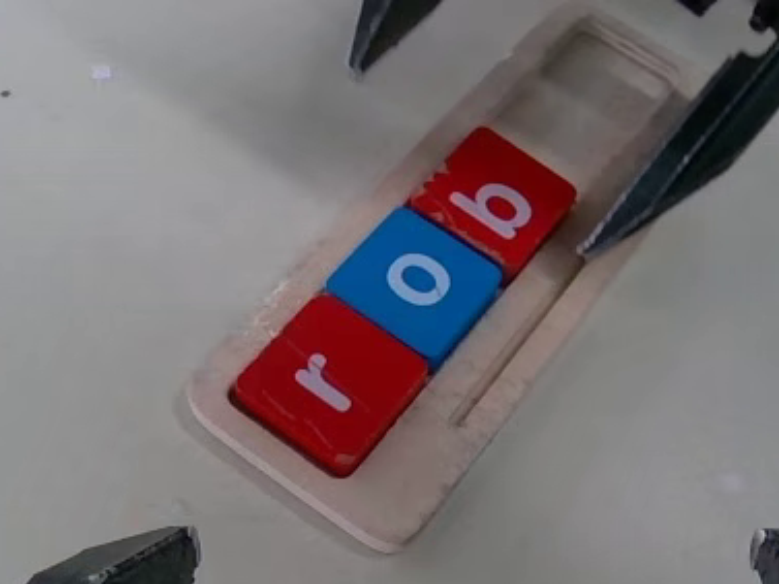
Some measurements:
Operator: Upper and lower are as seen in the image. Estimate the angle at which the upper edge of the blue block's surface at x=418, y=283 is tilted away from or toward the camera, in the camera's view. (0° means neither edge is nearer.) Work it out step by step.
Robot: Normal (right, down, forward): x=0.12, y=-0.58, z=-0.80
Result: Away by 37°.
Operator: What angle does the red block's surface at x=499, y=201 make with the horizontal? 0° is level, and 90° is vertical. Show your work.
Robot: Normal (right, down, forward): x=0.11, y=-0.56, z=-0.82
Up: x=0.11, y=-0.57, z=-0.81
Result: 1°.
